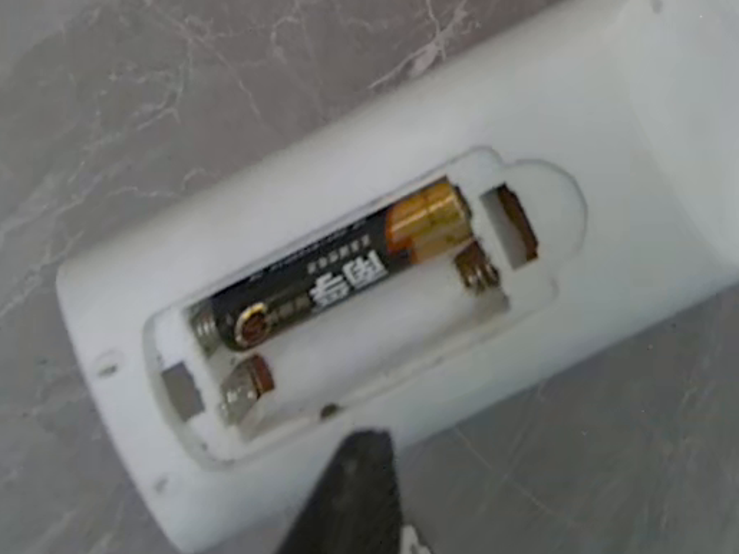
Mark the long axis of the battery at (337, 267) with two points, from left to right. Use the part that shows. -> (196, 338) and (466, 202)
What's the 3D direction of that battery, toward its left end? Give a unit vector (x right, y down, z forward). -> [-0.84, 0.36, 0.40]
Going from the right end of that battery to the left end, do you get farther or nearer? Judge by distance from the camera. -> farther
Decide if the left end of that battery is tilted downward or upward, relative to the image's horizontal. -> down
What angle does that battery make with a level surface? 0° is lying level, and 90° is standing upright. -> 37°
